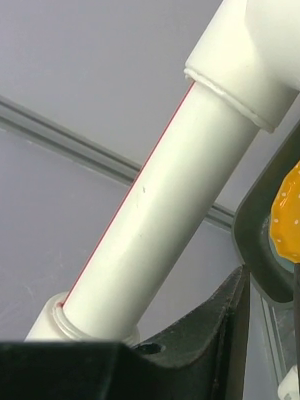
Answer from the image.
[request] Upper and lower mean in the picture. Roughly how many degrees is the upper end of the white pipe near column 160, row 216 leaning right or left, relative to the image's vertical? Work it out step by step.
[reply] Ends: upper column 229, row 103; lower column 86, row 338
Result: Right by 31°.
